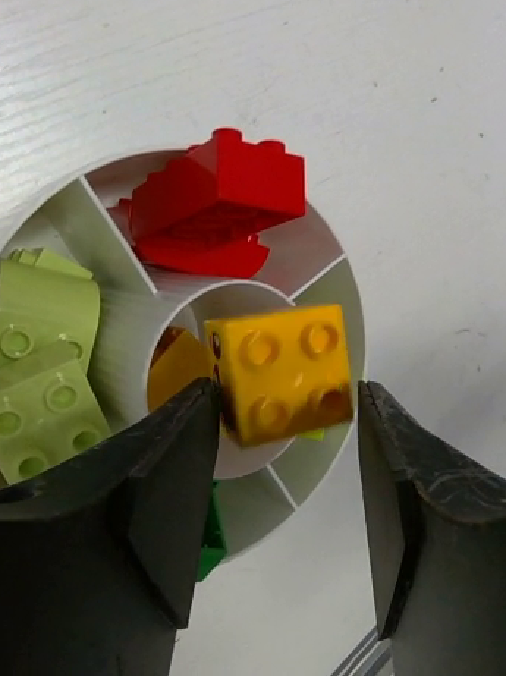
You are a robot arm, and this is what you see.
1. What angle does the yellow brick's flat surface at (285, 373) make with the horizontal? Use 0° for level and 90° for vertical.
17°
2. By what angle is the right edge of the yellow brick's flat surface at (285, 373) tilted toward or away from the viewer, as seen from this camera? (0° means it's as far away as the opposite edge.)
17° away
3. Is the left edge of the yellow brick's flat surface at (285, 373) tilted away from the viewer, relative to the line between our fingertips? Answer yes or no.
no
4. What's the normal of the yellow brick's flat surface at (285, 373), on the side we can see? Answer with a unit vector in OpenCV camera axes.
x=0.24, y=0.04, z=-0.97
